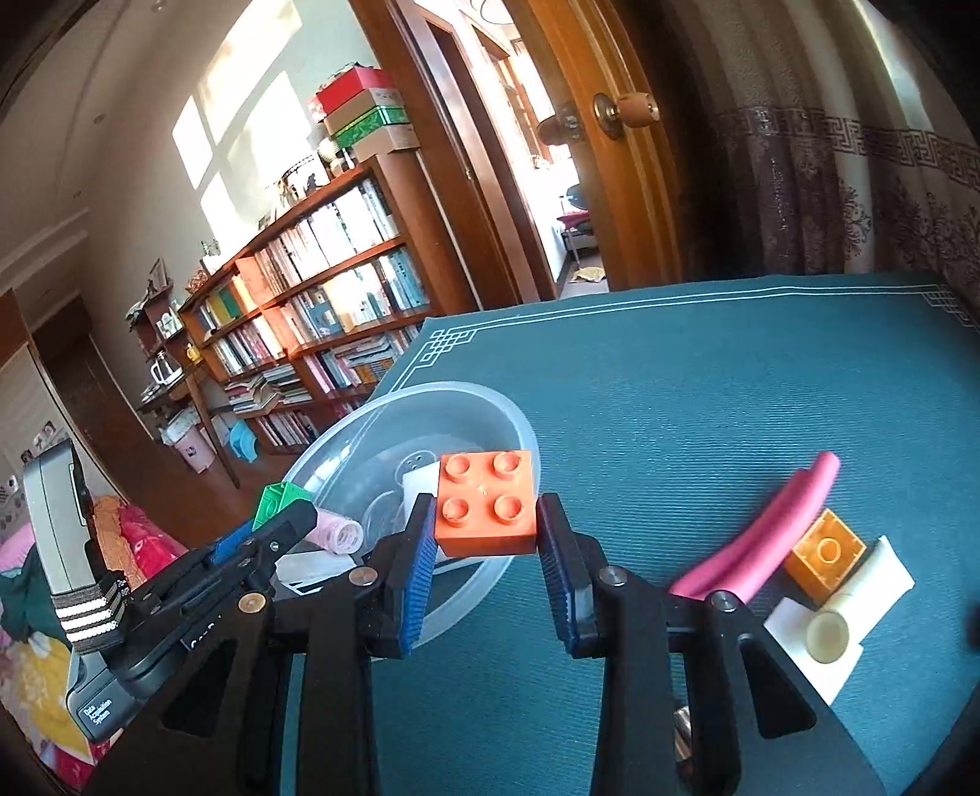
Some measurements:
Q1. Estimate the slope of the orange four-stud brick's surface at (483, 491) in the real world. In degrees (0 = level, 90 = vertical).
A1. 17 degrees.

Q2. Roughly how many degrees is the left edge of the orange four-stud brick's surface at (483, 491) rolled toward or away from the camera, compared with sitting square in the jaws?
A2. 6 degrees away from the camera.

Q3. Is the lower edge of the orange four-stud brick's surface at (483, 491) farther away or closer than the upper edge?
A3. Closer.

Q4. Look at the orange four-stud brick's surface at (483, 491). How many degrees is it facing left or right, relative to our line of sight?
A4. 7 degrees left.

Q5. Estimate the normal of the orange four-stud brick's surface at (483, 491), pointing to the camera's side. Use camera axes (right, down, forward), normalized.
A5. x=-0.09, y=-0.71, z=-0.70

